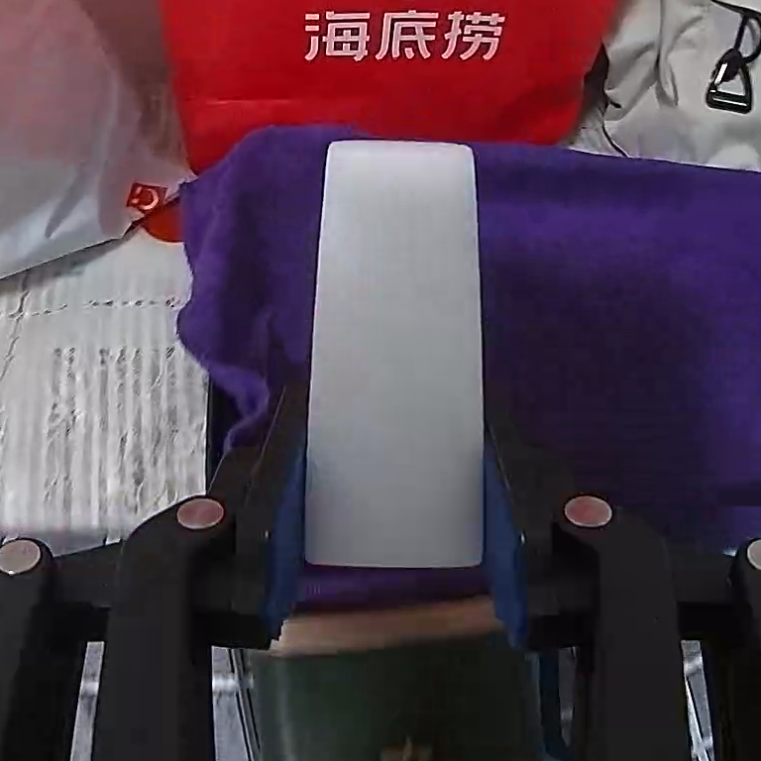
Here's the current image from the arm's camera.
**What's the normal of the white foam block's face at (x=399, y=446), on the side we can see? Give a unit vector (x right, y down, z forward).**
x=0.12, y=-0.10, z=-0.99

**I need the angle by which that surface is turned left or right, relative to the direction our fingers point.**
right by 8°

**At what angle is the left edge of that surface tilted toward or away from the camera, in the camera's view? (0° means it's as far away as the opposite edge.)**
toward by 9°

